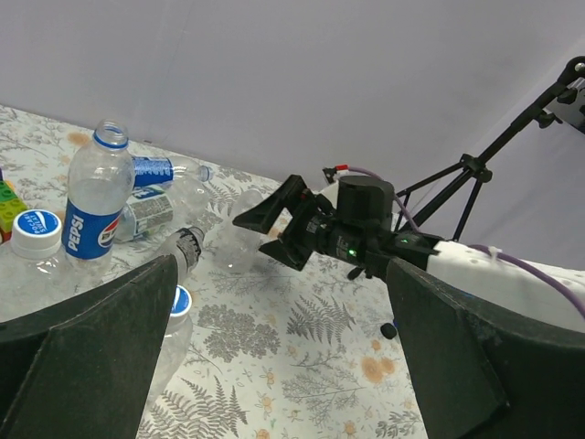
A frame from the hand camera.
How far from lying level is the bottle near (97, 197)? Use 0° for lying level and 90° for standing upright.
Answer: 82 degrees
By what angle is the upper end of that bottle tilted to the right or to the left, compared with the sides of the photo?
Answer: 14 degrees right
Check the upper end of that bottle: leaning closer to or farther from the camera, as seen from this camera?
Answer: closer
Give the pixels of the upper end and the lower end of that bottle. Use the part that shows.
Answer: (116, 121) and (77, 274)
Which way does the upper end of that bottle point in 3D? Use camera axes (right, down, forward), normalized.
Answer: (0.46, -0.76, -0.46)
